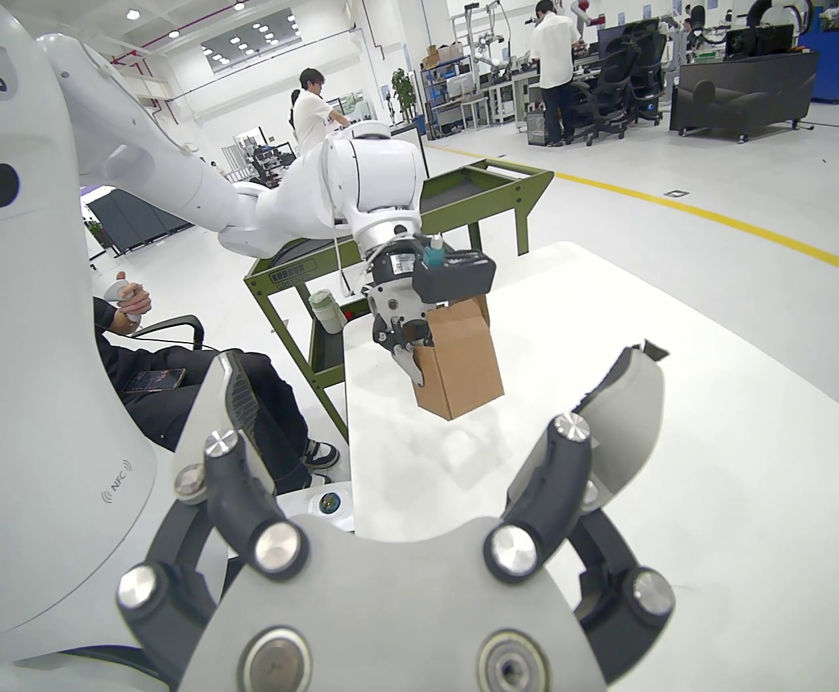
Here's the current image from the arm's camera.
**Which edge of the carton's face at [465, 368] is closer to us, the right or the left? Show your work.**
Normal (right, down, forward): [0.43, 0.05, -0.90]
Result: the left edge

